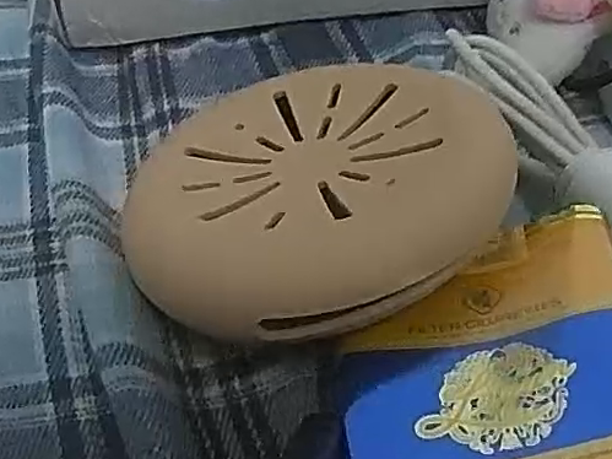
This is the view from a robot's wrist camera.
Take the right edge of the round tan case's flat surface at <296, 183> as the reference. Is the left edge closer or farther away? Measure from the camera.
Farther away.

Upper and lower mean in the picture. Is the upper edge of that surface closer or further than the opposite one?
Further.

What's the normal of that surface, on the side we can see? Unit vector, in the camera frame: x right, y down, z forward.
(-0.22, -0.72, -0.66)

